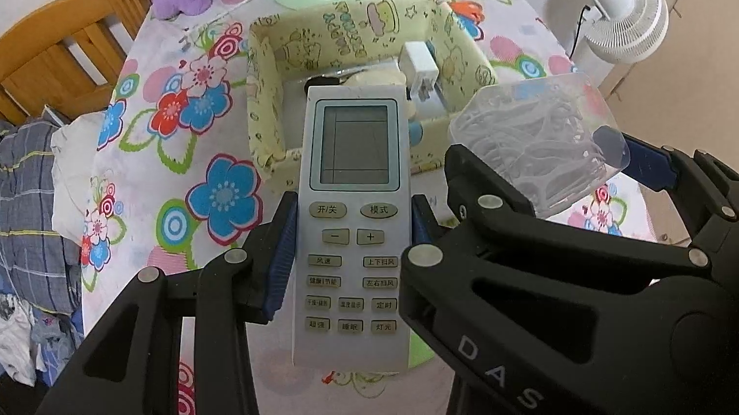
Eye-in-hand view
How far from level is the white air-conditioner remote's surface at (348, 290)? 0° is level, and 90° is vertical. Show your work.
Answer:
Normal (right, down, forward): [0.00, 0.01, -1.00]
Up: [0.03, -0.28, -0.96]
Result: 17 deg
